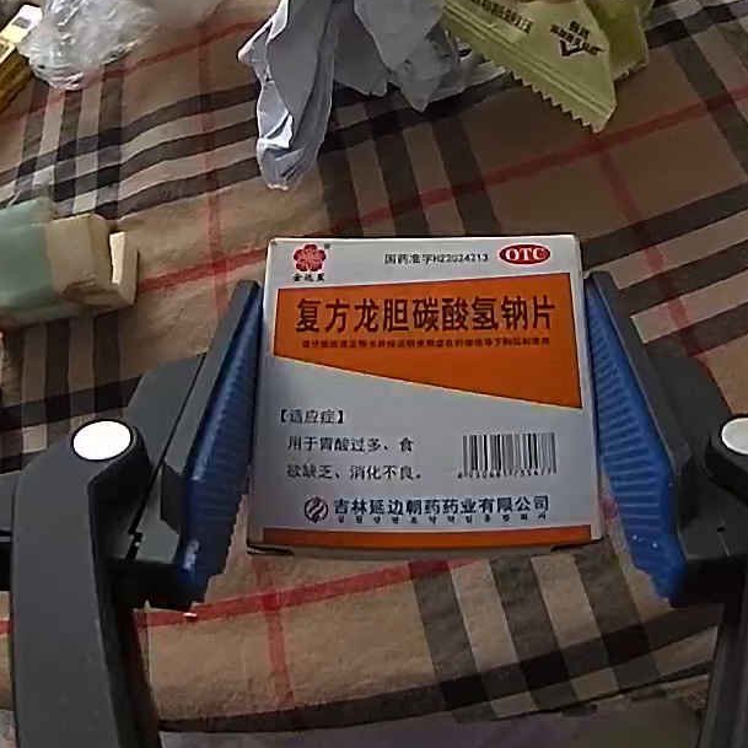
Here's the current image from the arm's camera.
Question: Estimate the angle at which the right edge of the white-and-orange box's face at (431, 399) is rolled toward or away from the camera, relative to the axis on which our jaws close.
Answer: toward by 3 degrees

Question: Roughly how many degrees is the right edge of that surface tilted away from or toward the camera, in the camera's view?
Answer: toward by 3 degrees

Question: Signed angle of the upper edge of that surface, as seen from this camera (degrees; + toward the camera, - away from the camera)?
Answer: -14

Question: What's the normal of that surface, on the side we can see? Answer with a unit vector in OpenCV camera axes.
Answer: (-0.12, -0.27, -0.95)

